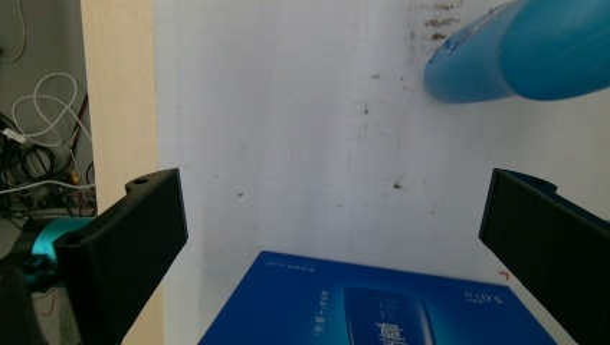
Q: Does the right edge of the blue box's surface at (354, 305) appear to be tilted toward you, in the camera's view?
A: No.
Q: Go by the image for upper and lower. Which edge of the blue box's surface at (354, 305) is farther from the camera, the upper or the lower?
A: Upper.
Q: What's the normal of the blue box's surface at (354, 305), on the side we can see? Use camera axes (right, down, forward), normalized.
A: x=0.09, y=-0.98, z=-0.20
